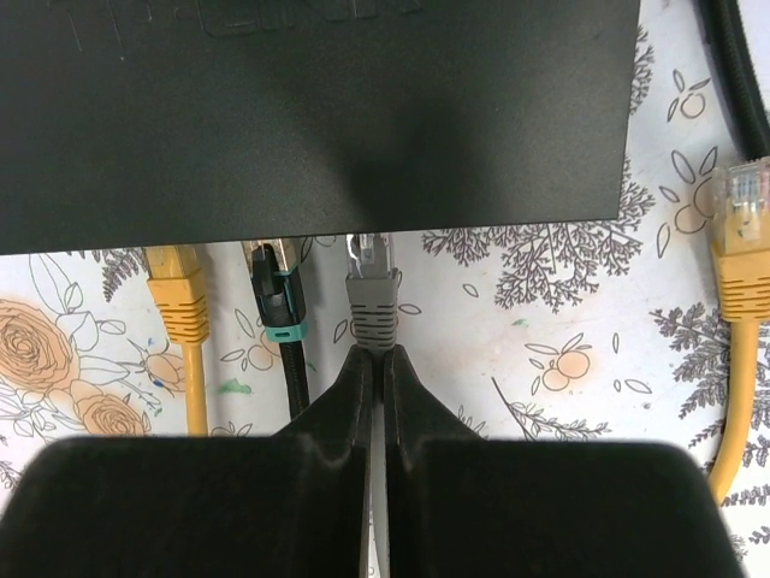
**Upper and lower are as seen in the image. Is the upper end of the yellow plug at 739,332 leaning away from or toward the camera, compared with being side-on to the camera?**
Toward.

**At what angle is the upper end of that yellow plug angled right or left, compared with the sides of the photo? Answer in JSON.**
{"direction": "none", "degrees": 0}

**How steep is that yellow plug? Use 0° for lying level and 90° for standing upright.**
5°.

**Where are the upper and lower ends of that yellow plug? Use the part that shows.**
739,161 and 739,509

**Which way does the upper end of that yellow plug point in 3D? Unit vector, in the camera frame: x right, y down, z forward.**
(-0.33, -0.84, -0.43)

